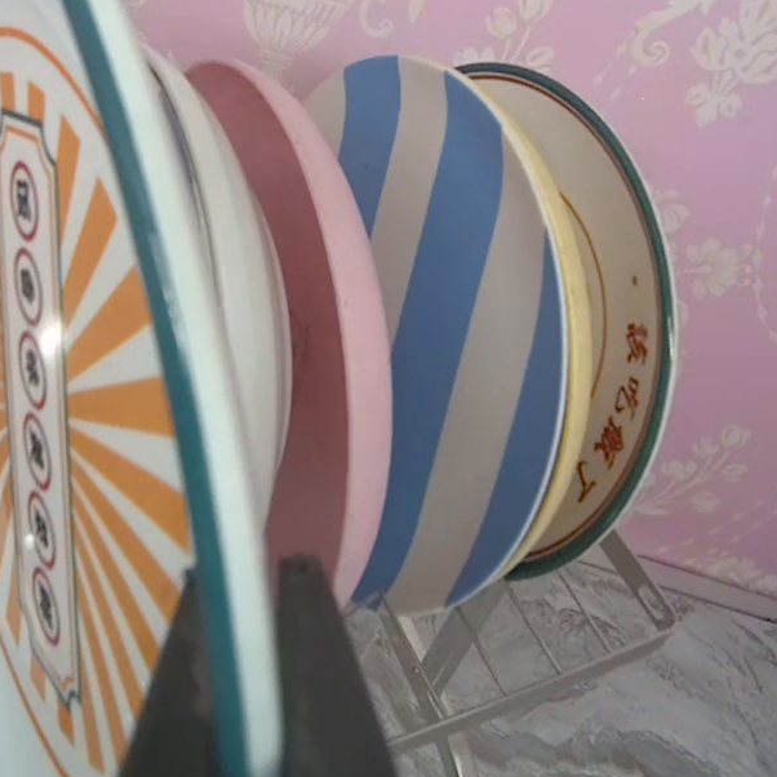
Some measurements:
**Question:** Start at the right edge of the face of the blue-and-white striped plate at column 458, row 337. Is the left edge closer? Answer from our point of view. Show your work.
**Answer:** Normal (right, down, forward): [-0.76, 0.05, -0.65]
Result: No

